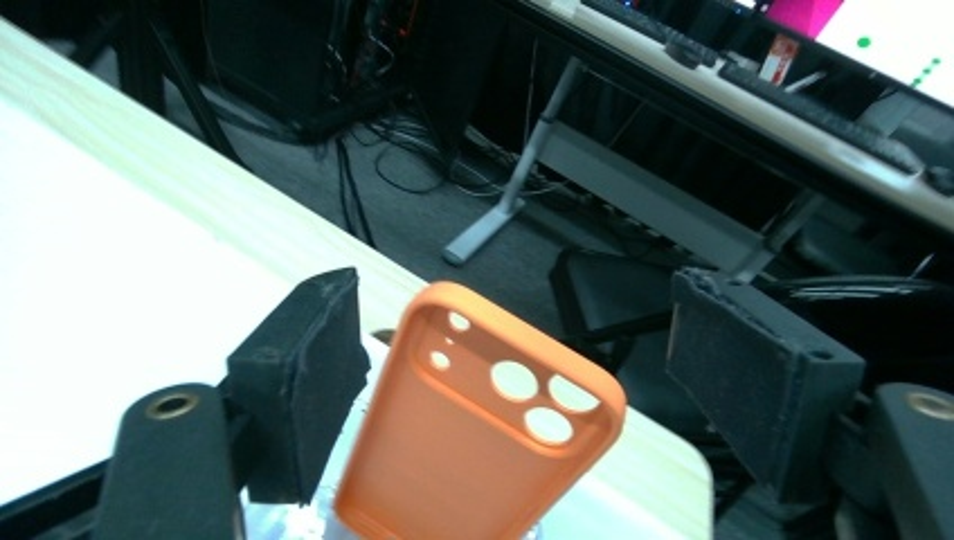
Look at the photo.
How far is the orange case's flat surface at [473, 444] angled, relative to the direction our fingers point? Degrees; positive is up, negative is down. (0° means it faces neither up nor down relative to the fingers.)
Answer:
-9
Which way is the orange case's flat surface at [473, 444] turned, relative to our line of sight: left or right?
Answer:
Left
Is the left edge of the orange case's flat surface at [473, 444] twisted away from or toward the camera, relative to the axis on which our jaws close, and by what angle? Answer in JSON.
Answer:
{"direction": "away", "degrees": 20}
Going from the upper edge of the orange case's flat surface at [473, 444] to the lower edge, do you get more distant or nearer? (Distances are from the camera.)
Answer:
More distant
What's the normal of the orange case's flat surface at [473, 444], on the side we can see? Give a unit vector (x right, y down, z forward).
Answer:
(-0.34, 0.42, -0.84)
